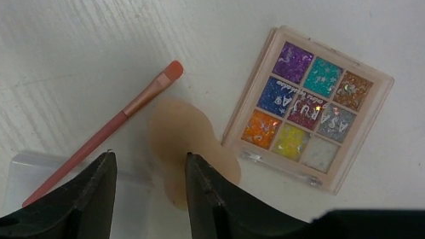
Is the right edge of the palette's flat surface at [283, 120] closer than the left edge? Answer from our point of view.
No
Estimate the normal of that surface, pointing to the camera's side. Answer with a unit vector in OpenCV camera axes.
[0.26, 0.22, -0.94]
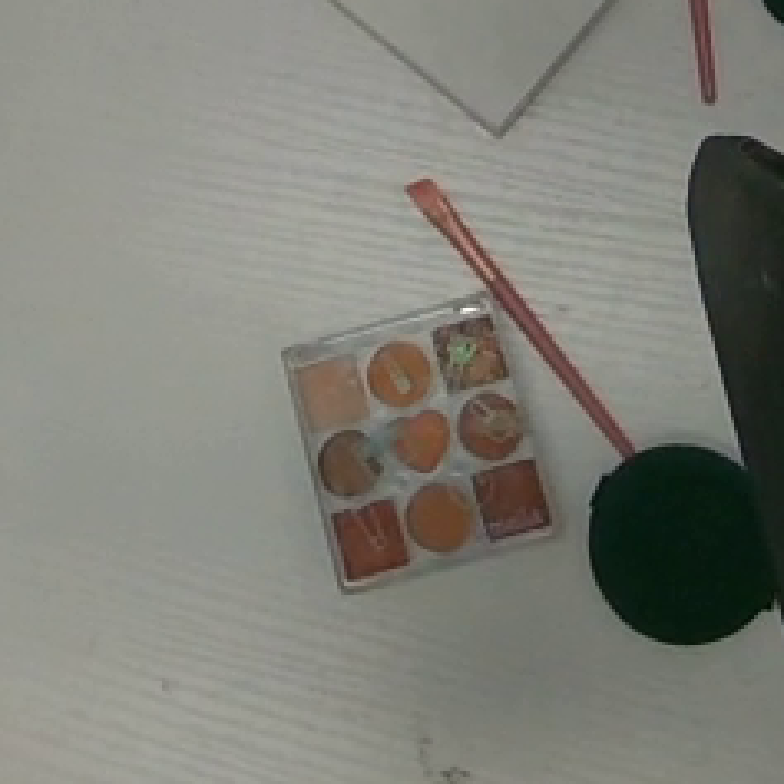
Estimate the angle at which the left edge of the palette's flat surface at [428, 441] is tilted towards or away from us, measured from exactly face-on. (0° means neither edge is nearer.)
7° away
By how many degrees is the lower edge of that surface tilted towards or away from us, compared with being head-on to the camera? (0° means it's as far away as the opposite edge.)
2° away
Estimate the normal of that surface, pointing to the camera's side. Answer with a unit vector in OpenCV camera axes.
[-0.15, 0.00, -0.99]
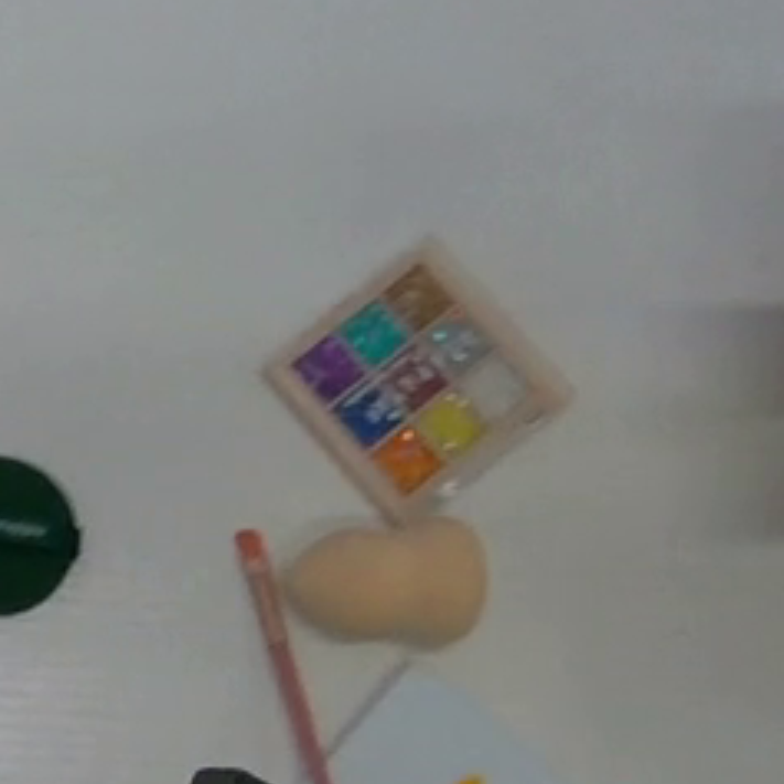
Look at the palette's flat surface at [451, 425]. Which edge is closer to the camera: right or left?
Left
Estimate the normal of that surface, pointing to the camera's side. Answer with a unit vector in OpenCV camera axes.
[0.36, -0.31, -0.88]
